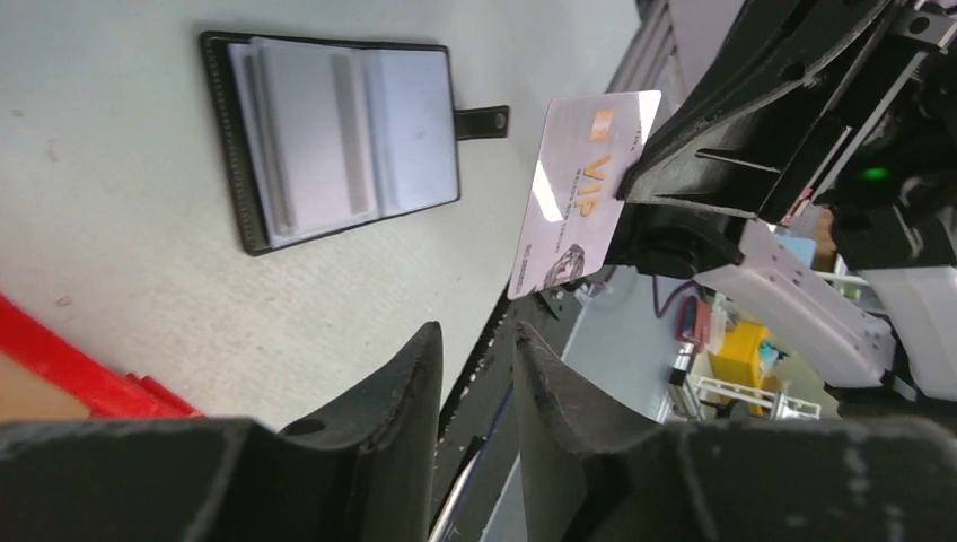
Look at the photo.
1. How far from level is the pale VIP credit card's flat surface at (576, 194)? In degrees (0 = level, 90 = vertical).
29°
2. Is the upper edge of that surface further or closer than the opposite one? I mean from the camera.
Closer
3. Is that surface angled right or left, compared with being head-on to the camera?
Right
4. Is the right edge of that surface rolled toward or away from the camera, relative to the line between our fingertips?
Away
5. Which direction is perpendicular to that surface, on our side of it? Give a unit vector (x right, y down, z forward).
[0.49, 0.56, -0.67]
